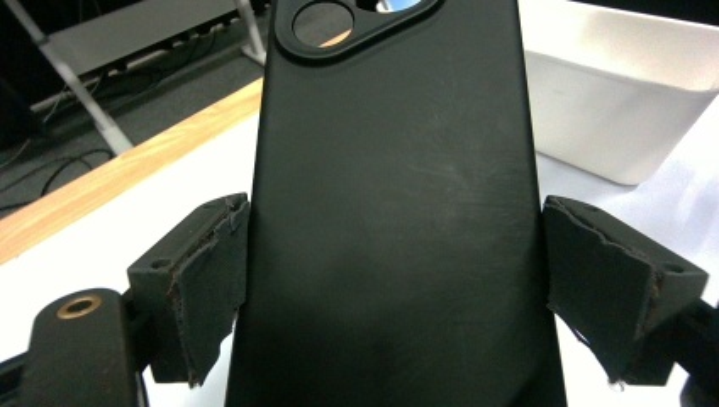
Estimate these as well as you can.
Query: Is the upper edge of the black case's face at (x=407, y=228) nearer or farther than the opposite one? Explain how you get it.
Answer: Normal (right, down, forward): x=0.02, y=-0.26, z=-0.97
Result: farther
